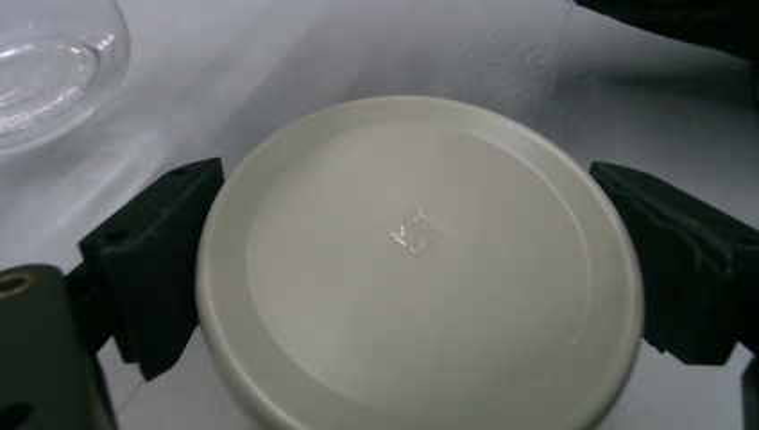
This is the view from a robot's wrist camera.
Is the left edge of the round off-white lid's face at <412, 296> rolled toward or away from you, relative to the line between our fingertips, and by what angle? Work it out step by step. Normal (right, down, forward): (0.01, -0.51, -0.86)
Line between the fingertips: (1.00, 0.00, 0.00)
Result: 0°.
